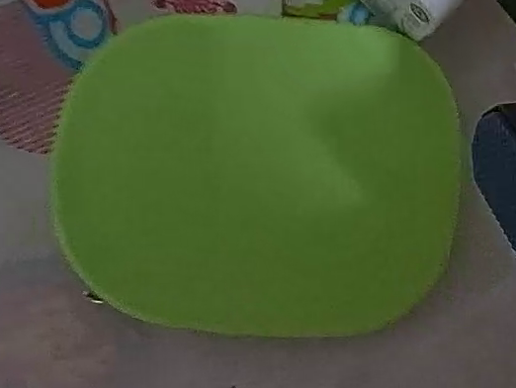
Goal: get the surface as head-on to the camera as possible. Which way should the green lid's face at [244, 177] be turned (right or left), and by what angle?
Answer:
0 degrees
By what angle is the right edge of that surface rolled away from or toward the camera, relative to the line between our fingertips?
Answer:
3 degrees toward
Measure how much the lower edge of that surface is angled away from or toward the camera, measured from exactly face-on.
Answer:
2 degrees away
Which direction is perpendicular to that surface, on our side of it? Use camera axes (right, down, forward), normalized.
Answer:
(0.03, 0.06, -1.00)
